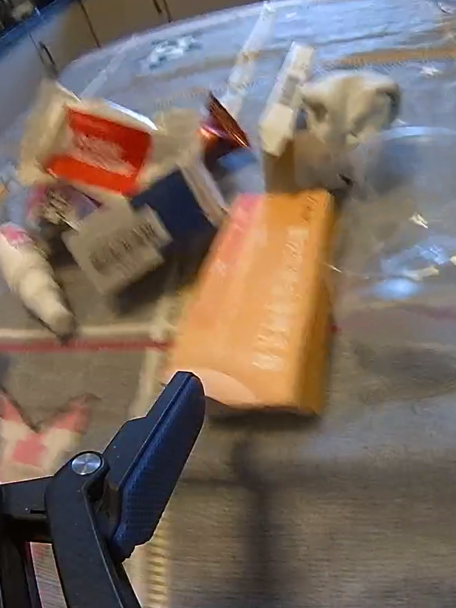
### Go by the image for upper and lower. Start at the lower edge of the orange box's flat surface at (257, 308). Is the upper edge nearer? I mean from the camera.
nope

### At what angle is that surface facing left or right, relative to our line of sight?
17° left

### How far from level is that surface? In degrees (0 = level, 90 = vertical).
3°

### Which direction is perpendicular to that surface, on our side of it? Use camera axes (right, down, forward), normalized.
[-0.30, -0.57, -0.77]

